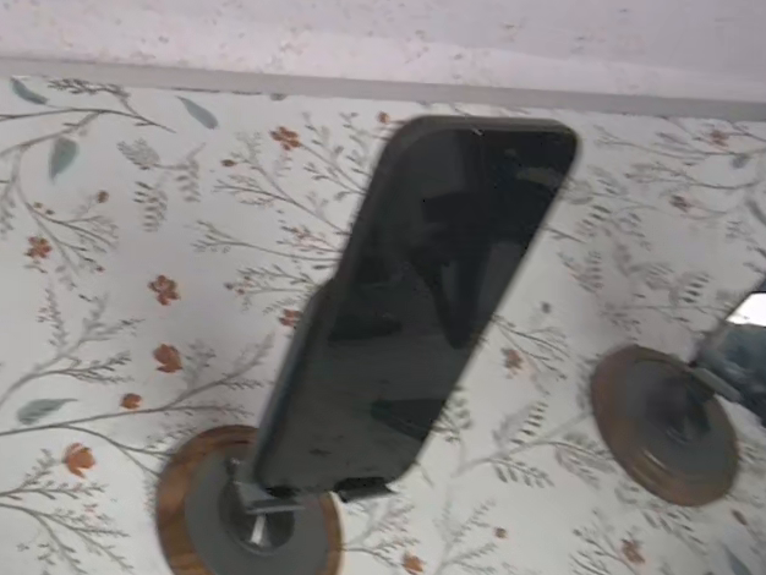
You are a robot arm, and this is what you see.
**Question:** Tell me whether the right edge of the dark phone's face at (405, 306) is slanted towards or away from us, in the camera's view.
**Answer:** Away from us

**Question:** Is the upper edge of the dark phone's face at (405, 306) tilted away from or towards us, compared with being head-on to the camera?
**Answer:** Towards us

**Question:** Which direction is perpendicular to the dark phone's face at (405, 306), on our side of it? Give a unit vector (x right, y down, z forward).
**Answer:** (0.50, 0.55, -0.67)

